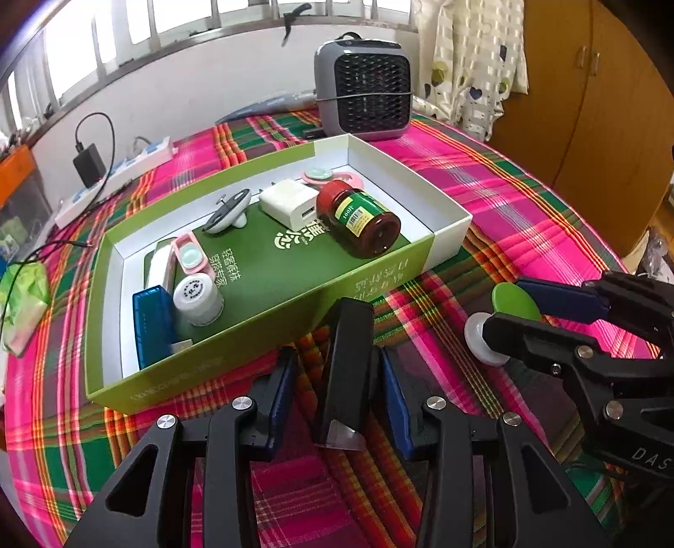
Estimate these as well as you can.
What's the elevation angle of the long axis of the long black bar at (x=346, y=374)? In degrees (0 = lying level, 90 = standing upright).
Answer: 2 degrees
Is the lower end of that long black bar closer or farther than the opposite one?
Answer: Closer
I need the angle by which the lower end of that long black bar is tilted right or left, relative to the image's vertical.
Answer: Left by 7 degrees
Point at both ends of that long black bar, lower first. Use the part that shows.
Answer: (x=336, y=449) and (x=354, y=299)
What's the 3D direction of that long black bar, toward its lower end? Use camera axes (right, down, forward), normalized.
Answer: x=-0.12, y=0.79, z=-0.60
